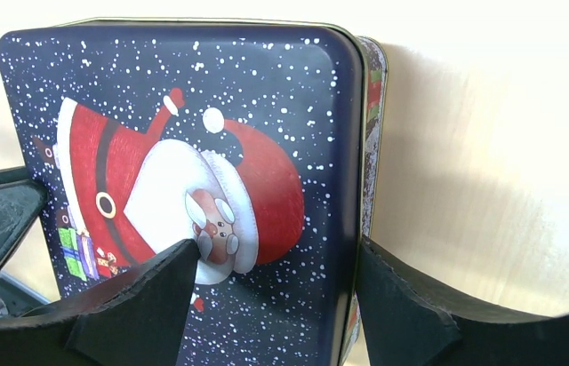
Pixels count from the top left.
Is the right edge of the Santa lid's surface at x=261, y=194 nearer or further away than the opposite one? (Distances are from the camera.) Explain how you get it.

Normal (right, down, forward): [-0.41, 0.28, -0.87]
Result: Nearer

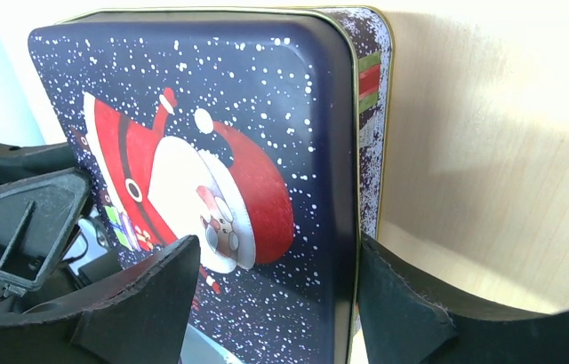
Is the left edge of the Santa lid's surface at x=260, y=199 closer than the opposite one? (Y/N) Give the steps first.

Normal (right, down, forward): [-0.64, 0.36, -0.68]
Result: N

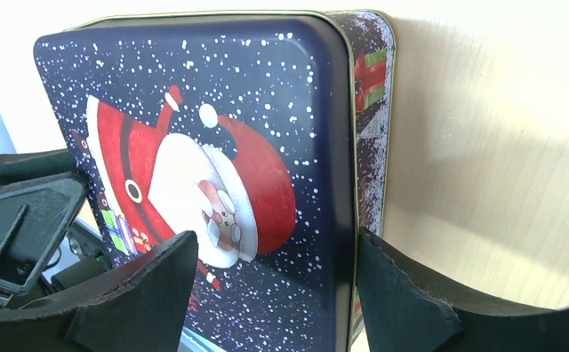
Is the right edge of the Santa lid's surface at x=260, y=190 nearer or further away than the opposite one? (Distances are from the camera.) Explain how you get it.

Normal (right, down, forward): [-0.54, 0.35, -0.76]
Result: Nearer

